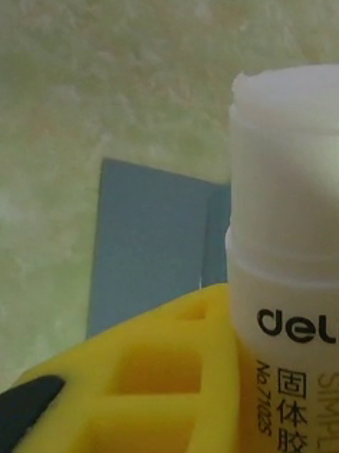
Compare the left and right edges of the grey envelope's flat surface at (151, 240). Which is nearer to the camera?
left

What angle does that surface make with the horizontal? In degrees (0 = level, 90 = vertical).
0 degrees

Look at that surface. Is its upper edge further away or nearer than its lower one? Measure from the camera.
further away

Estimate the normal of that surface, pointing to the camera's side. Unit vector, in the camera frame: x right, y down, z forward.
x=0.59, y=-0.15, z=-0.79

